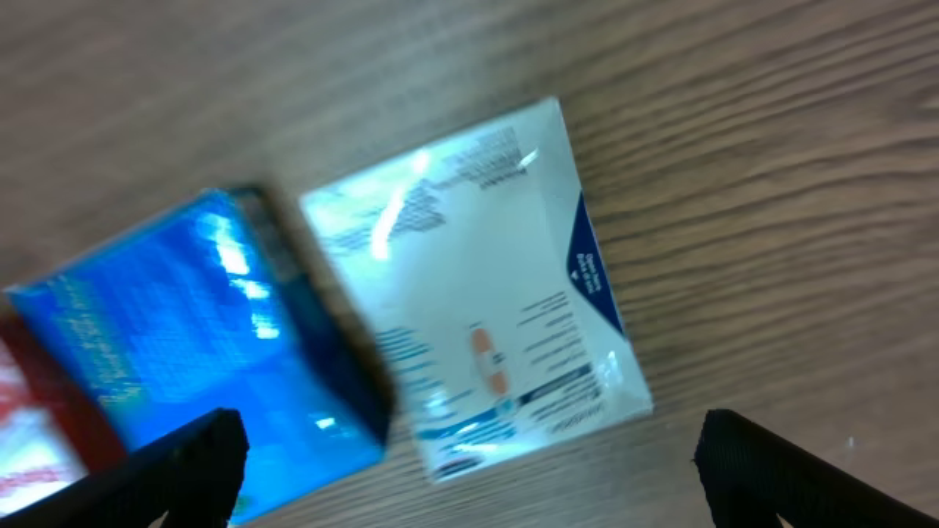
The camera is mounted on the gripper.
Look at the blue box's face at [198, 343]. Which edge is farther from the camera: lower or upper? the lower edge
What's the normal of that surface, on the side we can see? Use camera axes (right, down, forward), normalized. (0.03, 0.23, -0.97)
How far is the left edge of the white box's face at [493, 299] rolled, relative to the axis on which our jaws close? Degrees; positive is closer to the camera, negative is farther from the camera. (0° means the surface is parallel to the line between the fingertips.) 4
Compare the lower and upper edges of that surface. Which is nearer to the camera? the upper edge
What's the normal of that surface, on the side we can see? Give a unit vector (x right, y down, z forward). (0.06, 0.23, -0.97)
